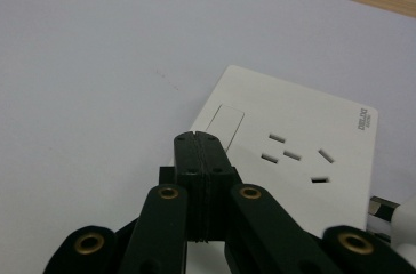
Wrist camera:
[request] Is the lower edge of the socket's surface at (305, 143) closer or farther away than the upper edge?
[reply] Closer.
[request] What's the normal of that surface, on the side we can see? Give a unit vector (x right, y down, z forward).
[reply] (0.07, -0.54, -0.84)
